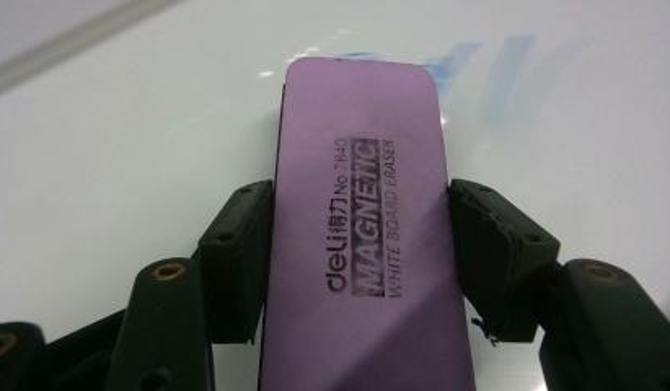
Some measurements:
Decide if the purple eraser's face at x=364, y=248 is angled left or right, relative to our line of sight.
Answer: right
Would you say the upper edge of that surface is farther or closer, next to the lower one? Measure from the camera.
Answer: farther
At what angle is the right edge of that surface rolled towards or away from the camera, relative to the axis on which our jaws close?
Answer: away from the camera by 4 deg
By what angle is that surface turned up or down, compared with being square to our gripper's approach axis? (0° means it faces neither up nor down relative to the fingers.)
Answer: up by 41 deg
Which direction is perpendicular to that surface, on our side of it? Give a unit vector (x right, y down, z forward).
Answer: (0.08, -0.39, -0.92)
